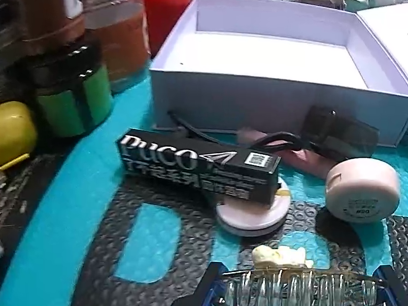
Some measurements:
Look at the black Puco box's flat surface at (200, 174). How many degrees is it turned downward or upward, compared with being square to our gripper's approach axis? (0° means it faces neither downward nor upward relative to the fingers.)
23 deg down
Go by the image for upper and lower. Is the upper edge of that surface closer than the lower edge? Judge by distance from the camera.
Yes
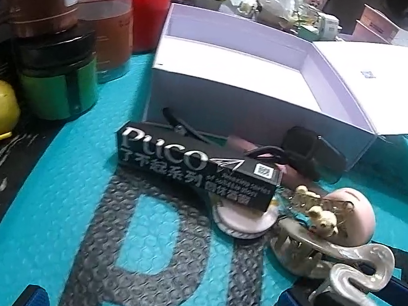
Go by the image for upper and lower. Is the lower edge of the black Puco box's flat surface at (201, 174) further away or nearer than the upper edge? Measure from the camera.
Further away
